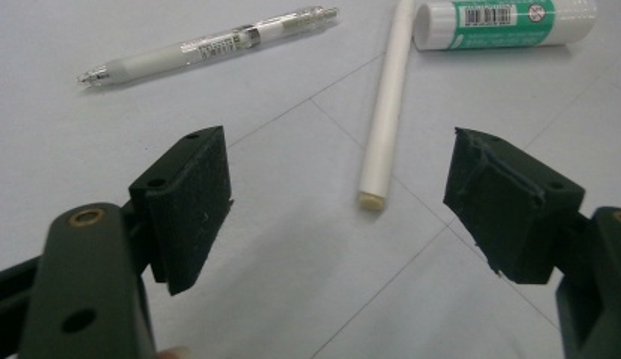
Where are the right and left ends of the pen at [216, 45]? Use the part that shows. [338, 12] and [78, 82]
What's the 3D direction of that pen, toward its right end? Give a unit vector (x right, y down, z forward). x=0.91, y=-0.36, z=0.21
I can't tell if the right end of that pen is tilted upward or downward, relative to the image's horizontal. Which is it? Up.
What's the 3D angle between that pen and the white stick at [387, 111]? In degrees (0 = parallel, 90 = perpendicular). 51 degrees.
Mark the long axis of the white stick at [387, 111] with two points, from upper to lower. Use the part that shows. [406, 0] and [369, 209]
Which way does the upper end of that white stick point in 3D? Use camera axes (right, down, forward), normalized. x=0.25, y=-0.84, z=0.48
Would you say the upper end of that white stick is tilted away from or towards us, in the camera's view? Away.
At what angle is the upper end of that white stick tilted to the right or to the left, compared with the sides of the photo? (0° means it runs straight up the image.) Right by 10 degrees.
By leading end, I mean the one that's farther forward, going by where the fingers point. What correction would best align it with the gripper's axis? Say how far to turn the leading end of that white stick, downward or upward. Turn it down by 43 degrees.
